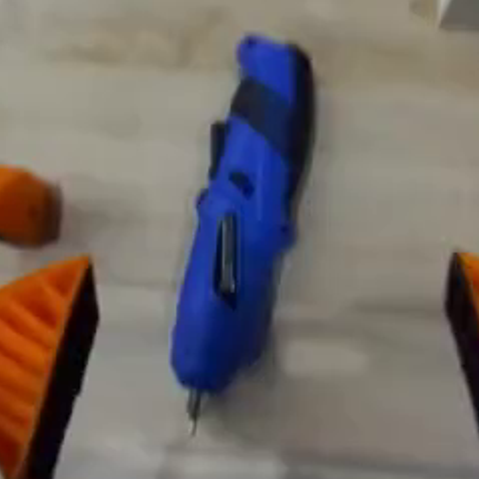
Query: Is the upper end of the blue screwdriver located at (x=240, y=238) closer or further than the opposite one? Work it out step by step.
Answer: Ends: upper (x=284, y=42); lower (x=194, y=434)
Axis, lower to upper (right, down, forward): (0.22, -0.96, 0.19)
Result: Further.
